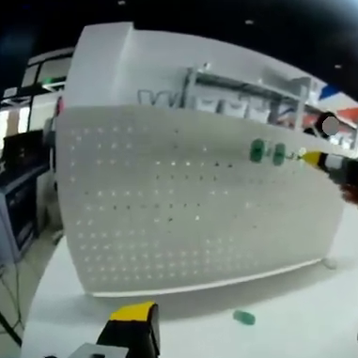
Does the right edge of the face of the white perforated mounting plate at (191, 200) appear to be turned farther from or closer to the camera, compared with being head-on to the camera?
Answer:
farther from the camera
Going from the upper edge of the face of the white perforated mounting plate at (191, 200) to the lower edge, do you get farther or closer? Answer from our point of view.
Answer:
farther
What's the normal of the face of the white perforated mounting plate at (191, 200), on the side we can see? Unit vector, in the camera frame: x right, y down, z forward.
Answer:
(0.14, 0.24, -0.96)
